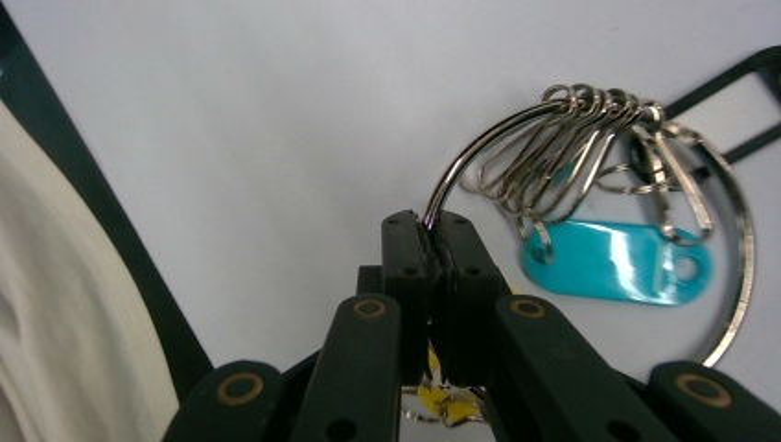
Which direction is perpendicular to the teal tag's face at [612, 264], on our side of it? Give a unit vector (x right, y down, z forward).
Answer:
x=-0.24, y=0.17, z=-0.96
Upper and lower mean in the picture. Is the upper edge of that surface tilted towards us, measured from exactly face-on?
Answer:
Yes.
